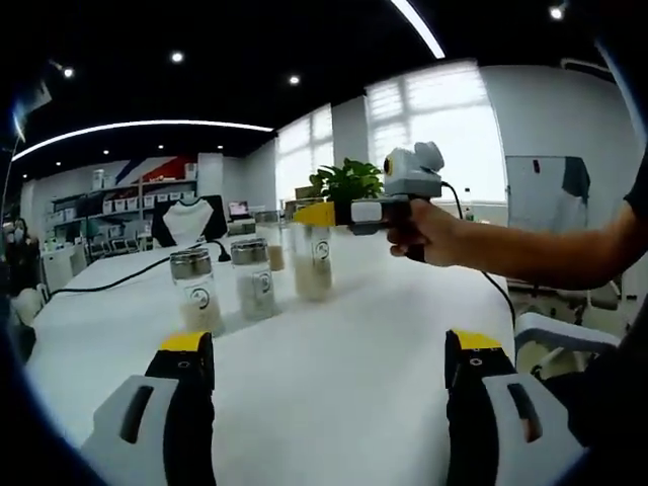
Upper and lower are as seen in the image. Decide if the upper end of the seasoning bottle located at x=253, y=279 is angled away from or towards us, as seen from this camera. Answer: Towards.
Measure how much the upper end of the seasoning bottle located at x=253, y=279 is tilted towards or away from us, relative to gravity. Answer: Away by 5°.
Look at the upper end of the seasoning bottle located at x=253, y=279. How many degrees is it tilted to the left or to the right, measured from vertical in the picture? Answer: Left by 12°.
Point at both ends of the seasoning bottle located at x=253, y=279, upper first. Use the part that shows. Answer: x=246, y=239 and x=262, y=319
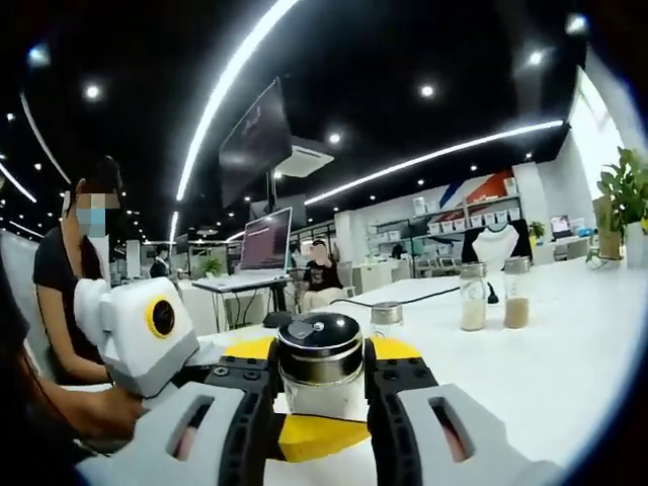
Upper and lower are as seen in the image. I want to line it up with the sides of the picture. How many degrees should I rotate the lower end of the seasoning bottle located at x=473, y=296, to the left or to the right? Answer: Turn it left by 2°.
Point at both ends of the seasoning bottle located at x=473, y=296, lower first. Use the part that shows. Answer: x=473, y=330 and x=471, y=263
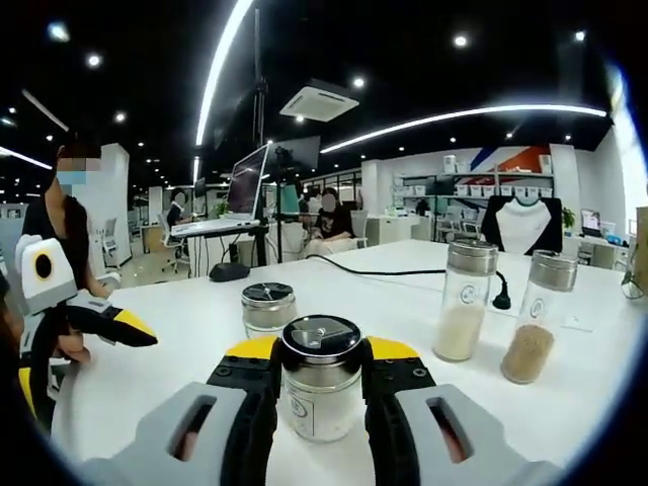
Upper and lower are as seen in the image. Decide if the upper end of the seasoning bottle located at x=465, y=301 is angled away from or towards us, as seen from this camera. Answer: Towards.
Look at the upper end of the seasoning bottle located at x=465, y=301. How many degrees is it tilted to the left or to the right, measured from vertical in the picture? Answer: Right by 11°.
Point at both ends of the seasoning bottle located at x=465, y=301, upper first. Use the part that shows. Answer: x=473, y=239 and x=449, y=360
